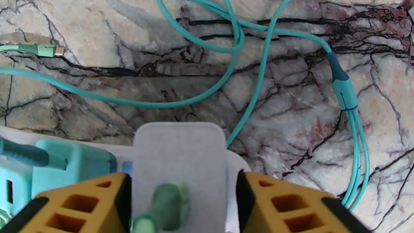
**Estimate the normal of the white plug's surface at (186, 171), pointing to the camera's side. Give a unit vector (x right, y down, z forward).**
(-0.01, -0.14, -0.99)

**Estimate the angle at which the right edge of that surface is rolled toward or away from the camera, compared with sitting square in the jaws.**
4° toward

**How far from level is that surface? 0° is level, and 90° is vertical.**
7°

